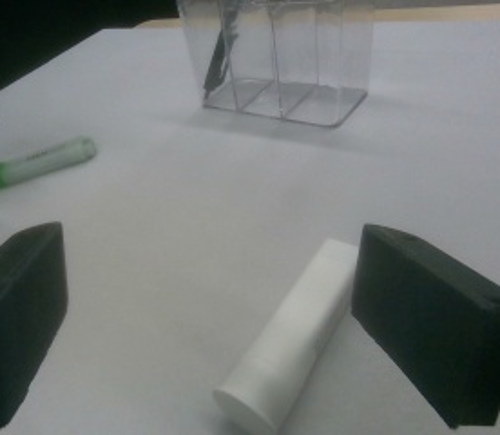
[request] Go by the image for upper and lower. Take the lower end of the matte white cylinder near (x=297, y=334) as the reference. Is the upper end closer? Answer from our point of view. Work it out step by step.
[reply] Ends: upper (x=350, y=244); lower (x=241, y=427)
Axis, lower to upper (right, down, forward): x=0.50, y=-0.61, z=0.62
Result: No
